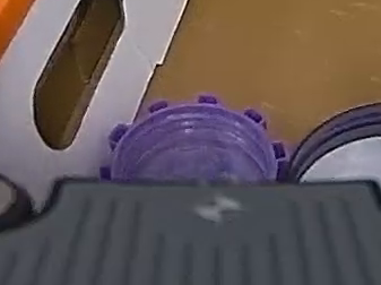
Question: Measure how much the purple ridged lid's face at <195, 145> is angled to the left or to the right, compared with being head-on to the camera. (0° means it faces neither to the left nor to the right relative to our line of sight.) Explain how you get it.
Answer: Normal (right, down, forward): (-0.06, -0.53, -0.85)
Result: 4 degrees left

